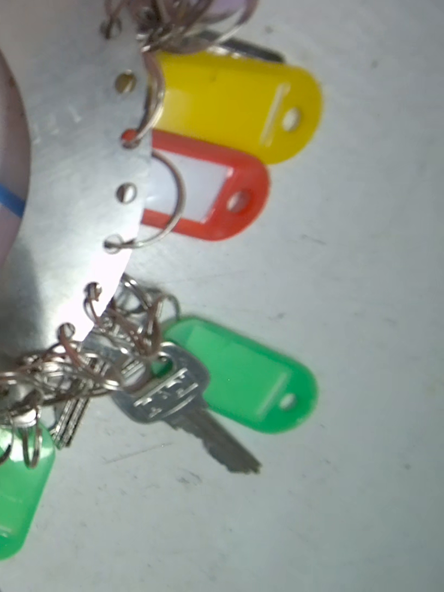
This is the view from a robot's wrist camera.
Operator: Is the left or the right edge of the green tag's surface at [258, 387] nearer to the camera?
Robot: the left edge
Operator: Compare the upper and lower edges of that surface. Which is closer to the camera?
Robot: the upper edge
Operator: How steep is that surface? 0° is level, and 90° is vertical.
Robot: 1°
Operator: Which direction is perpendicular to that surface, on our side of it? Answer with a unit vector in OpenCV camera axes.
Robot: [0.58, 0.27, -0.77]
